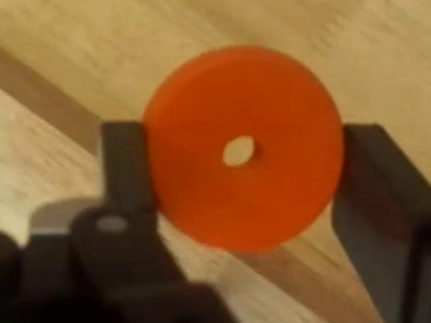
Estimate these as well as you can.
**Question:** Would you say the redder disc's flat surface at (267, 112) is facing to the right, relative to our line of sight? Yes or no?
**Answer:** Yes.

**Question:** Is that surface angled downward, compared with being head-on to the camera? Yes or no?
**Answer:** Yes.

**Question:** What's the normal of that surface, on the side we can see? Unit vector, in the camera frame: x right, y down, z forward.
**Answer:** [0.13, 0.20, -0.97]

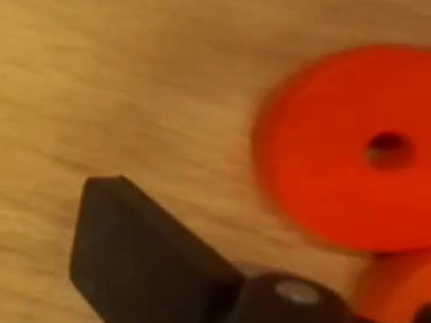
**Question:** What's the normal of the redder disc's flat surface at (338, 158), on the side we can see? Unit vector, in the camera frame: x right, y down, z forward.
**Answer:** [0.22, 0.21, -0.95]

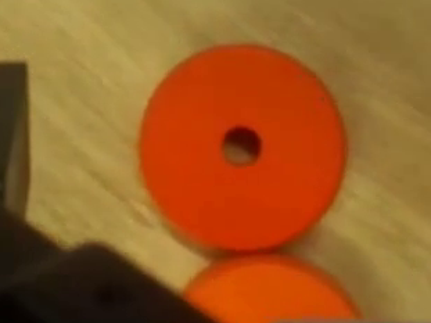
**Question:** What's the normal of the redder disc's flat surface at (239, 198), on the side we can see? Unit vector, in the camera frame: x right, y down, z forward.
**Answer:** [-0.02, 0.08, -1.00]

